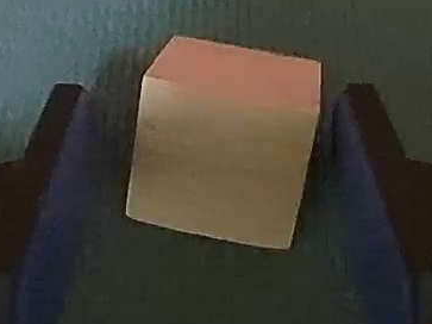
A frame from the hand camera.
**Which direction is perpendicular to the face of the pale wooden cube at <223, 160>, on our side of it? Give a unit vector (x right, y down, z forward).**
x=-0.18, y=0.50, z=-0.84

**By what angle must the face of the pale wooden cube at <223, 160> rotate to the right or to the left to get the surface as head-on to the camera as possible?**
turn it to the right by 11°

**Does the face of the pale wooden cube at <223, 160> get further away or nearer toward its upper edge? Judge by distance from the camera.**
nearer

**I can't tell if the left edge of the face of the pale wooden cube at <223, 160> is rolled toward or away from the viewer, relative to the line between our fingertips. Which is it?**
away from the viewer

